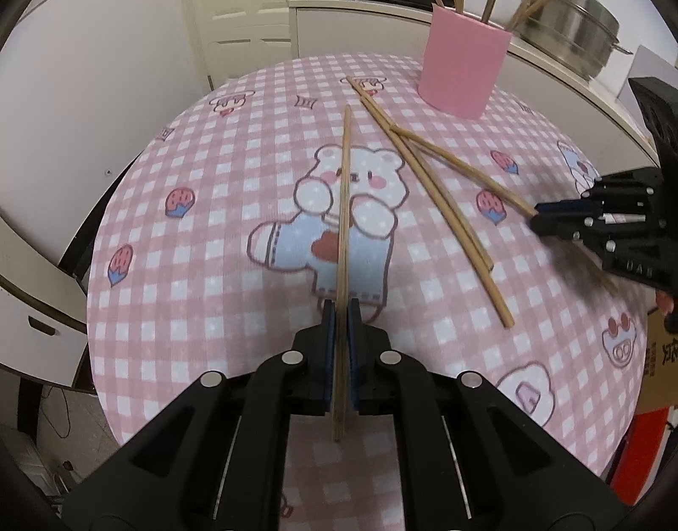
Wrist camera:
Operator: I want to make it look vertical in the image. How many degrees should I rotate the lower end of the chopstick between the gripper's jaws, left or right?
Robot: Turn it right by 1 degree.
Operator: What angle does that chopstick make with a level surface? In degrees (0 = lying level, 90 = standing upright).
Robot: 1 degree.
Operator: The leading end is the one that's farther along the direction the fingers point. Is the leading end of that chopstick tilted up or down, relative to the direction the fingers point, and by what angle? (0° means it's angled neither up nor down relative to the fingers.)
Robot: Up by 43 degrees.
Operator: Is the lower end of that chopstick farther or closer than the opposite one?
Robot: Closer.
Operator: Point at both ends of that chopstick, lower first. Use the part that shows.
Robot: (339, 441) and (346, 104)
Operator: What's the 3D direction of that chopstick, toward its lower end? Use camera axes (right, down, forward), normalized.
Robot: x=-0.03, y=0.90, z=-0.44
